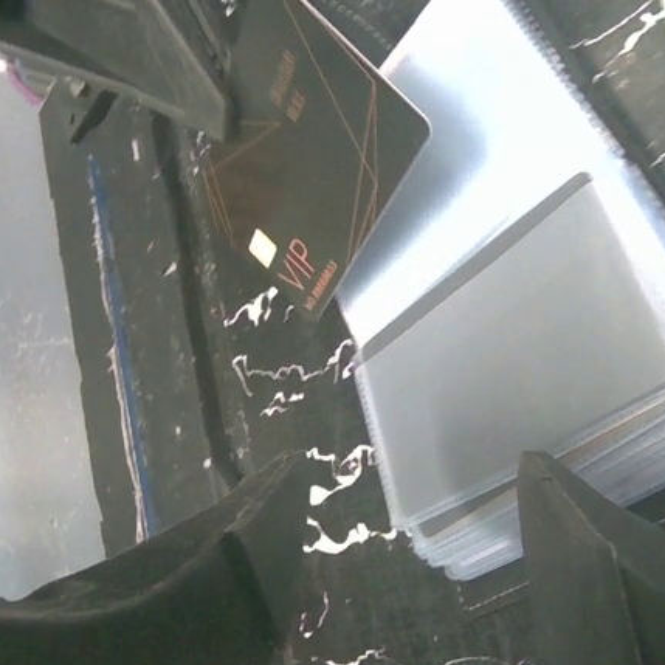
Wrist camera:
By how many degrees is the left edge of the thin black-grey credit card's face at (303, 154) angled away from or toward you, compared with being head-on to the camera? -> 31° away
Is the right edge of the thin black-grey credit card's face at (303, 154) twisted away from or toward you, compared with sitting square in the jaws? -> Toward
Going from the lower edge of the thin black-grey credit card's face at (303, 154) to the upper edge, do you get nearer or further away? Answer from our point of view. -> Nearer
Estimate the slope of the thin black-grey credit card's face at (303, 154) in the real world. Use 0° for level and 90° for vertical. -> 35°
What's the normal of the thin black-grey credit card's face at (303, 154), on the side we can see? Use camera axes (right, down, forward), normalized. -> [-0.46, 0.49, -0.74]
